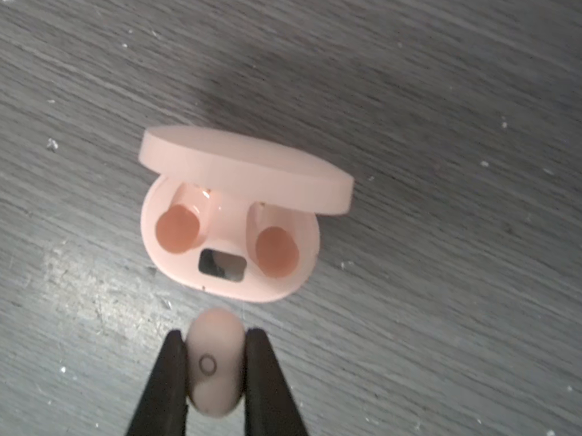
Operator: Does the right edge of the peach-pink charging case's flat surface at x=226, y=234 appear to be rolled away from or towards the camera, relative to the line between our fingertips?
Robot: Towards.
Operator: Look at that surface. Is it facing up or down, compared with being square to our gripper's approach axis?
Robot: Up.
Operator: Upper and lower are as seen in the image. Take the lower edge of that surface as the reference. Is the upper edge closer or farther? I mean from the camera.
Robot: Closer.
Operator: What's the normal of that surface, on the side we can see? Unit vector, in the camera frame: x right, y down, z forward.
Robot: (0.02, 0.35, -0.94)
